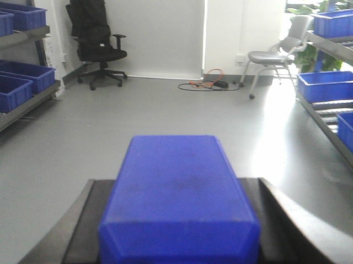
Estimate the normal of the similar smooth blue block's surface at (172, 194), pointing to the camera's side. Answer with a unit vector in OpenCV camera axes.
(-0.03, -0.90, -0.44)
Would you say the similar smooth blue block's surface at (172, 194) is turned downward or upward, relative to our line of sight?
Up
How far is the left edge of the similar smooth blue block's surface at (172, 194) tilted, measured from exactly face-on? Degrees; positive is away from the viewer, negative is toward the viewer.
3
